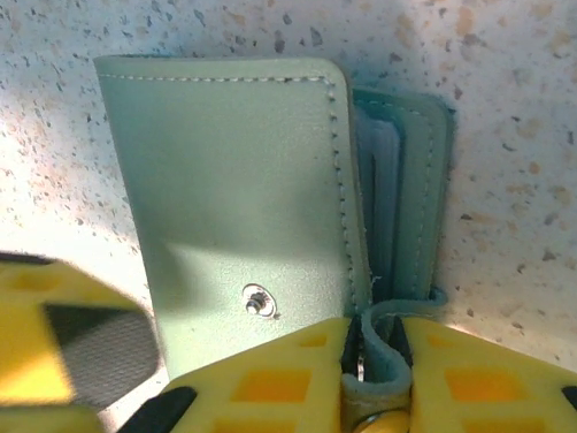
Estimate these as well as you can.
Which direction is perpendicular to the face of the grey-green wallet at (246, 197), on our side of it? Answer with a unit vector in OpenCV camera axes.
[-0.56, 0.41, -0.72]
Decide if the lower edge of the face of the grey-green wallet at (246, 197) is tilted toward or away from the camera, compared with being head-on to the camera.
away
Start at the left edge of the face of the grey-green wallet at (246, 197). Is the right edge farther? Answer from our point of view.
no
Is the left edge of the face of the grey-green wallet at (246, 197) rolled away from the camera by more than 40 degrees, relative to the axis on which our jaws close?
no
